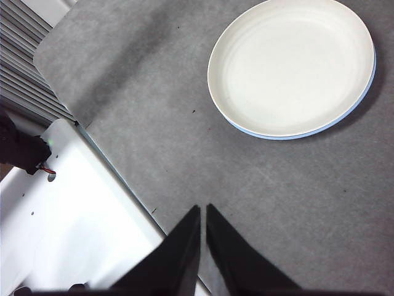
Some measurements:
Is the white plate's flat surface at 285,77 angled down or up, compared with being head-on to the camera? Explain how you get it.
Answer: Normal (right, down, forward): [-0.42, -0.33, -0.85]
Result: Up.
